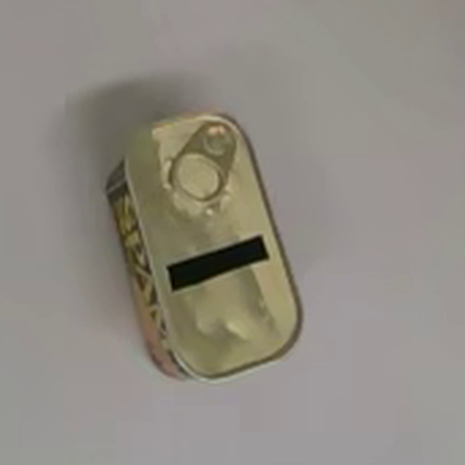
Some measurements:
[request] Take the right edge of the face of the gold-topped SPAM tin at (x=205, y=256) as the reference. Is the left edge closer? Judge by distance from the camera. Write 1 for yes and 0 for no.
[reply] 1
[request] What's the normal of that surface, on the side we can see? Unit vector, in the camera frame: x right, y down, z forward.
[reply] [0.28, -0.16, -0.95]
